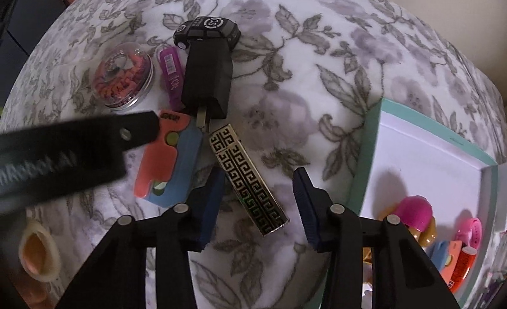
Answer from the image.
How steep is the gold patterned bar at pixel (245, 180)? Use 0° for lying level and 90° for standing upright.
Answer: 0°
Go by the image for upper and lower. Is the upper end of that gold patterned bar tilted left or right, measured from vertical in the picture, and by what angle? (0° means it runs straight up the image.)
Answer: left by 30°
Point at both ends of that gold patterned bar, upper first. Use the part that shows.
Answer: (217, 129) and (275, 230)
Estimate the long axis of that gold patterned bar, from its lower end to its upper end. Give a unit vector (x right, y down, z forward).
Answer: x=-0.50, y=-0.84, z=0.21
